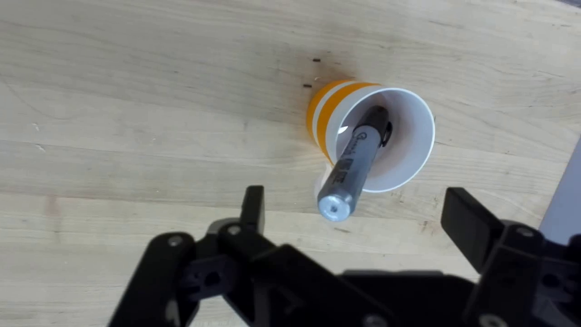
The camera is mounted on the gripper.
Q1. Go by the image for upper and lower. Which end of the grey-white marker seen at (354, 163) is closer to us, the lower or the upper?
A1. The lower end.

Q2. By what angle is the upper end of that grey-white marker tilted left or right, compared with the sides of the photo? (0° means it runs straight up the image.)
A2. Right by 28 degrees.

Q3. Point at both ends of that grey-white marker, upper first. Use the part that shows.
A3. (384, 107) and (325, 218)

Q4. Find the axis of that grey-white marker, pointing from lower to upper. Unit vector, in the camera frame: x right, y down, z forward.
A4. (0.41, -0.48, 0.78)

